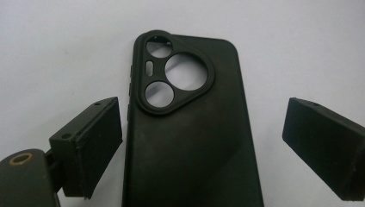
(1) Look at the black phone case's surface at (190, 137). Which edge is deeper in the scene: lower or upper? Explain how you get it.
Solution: Normal (right, down, forward): (0.17, -0.36, -0.91)
Result: Upper
